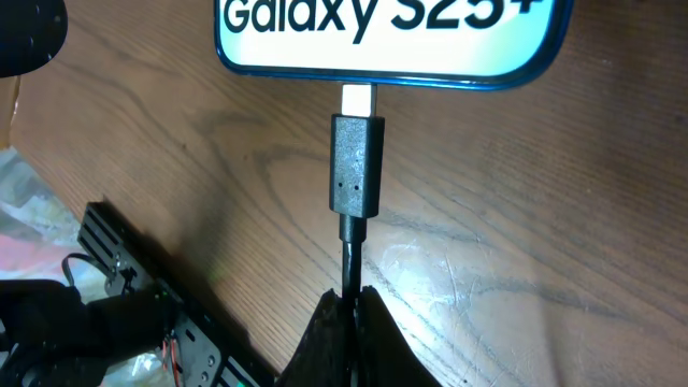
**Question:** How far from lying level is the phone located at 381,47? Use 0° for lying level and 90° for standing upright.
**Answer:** 7 deg

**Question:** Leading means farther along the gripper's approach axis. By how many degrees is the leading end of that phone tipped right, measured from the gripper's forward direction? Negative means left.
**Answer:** -65

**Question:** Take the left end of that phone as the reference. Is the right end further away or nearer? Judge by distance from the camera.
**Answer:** Nearer

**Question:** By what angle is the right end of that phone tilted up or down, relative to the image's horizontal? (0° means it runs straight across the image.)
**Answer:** 2 deg down

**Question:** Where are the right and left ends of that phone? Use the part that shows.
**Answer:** 560,55 and 215,41

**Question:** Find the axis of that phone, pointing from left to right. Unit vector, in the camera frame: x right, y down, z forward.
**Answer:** [0.90, 0.20, -0.38]

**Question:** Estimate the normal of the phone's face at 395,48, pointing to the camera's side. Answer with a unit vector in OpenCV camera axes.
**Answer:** [-0.41, 0.19, -0.89]

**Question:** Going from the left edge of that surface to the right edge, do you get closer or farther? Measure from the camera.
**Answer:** Closer

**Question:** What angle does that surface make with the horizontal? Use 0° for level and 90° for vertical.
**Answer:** 12 deg

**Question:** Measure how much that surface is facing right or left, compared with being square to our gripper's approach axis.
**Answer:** 25 deg left

